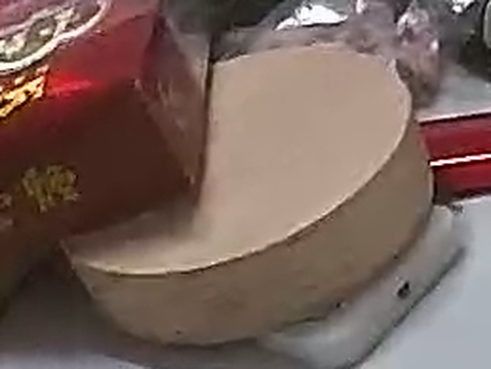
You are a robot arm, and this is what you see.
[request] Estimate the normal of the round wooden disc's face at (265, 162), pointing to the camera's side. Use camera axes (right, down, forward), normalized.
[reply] (-0.32, -0.77, -0.55)
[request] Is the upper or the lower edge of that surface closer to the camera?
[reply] lower
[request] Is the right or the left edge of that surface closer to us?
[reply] right
